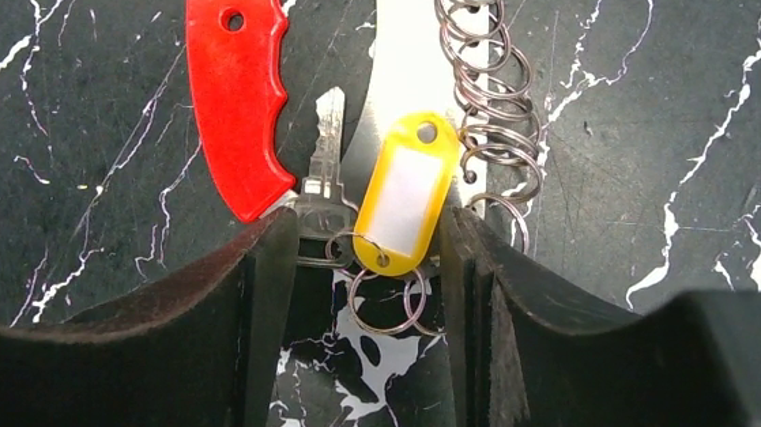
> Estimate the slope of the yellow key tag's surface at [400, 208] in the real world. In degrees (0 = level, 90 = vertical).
2°.
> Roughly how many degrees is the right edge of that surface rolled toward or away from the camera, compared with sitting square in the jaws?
Toward the camera by 4°.
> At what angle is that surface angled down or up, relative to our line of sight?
Down by 8°.
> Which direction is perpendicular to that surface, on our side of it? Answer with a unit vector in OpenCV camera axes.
x=-0.07, y=0.15, z=-0.99
